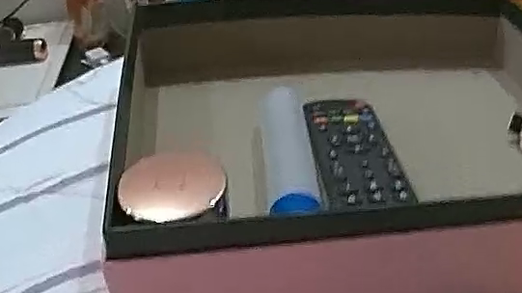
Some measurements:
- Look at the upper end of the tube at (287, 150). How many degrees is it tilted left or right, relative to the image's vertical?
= Left by 8°
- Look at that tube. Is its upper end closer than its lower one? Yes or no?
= No
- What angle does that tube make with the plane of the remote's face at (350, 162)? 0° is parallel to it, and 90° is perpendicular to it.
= 3°
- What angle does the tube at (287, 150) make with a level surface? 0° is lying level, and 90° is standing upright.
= 1°
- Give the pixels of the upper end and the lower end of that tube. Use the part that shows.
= (278, 86) and (296, 214)
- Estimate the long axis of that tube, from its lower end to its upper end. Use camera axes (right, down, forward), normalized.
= x=-0.04, y=-0.57, z=0.82
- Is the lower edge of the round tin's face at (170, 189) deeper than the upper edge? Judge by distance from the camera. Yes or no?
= No
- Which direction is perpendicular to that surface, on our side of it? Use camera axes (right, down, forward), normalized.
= x=-0.03, y=-0.81, z=-0.58
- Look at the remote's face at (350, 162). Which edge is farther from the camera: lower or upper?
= The upper edge
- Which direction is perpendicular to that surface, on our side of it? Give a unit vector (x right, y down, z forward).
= x=-0.02, y=-0.84, z=-0.54
